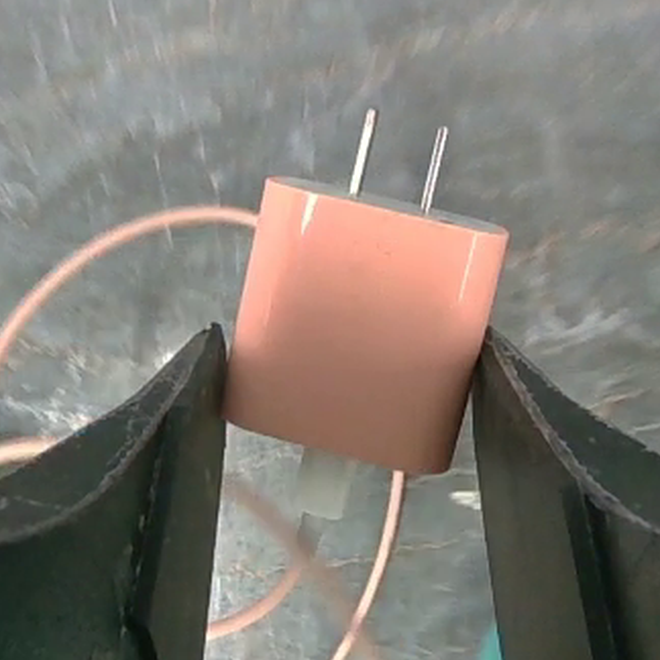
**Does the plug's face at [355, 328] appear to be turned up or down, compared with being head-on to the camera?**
down

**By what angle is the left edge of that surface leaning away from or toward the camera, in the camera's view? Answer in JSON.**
{"direction": "away", "degrees": 3}

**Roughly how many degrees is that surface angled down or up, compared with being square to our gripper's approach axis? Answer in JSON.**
{"direction": "up", "degrees": 45}

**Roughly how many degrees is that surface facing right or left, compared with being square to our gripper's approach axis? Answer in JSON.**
{"direction": "left", "degrees": 3}

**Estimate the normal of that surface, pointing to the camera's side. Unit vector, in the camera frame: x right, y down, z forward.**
(-0.07, 0.19, -0.98)

